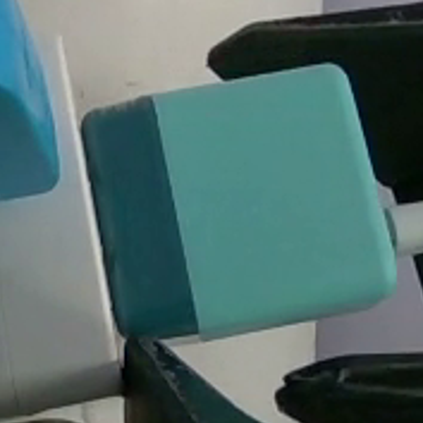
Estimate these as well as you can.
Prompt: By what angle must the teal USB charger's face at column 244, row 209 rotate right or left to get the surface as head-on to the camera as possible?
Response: Turn it 10 degrees left.

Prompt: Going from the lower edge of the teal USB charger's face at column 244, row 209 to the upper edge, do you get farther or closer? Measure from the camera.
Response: Farther.

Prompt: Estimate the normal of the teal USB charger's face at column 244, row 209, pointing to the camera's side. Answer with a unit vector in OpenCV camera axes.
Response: (0.14, -0.25, -0.96)

